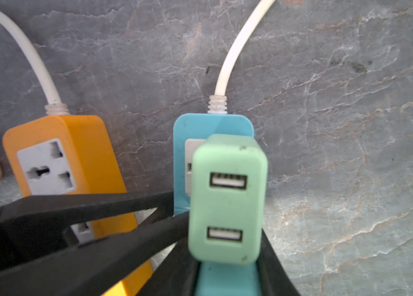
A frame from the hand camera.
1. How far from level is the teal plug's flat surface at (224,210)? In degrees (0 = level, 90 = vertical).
1°.
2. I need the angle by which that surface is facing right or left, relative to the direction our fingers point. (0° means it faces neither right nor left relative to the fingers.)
6° left.
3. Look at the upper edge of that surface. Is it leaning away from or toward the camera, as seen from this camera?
Toward.
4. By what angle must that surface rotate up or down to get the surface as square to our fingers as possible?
Turn it 20° down.
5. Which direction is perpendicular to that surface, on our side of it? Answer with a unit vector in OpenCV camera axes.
(-0.20, 0.15, -0.97)
